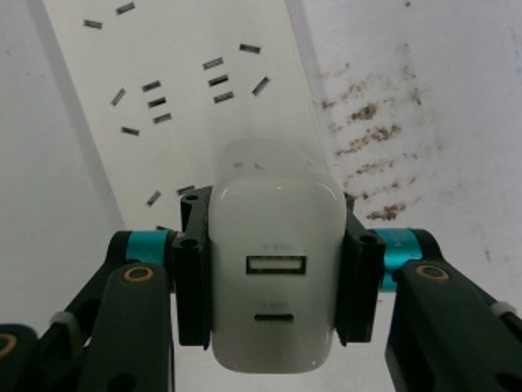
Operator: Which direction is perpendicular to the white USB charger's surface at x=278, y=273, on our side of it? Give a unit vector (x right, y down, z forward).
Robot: (0.06, 0.27, -0.96)
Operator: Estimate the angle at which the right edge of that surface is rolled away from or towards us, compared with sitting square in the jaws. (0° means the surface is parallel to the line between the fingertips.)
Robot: 2 degrees towards us
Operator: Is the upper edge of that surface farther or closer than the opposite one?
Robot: closer
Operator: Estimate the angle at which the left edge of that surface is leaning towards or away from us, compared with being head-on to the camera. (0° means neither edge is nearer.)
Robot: 6 degrees towards us
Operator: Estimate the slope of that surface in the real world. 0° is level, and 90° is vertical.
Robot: 8 degrees
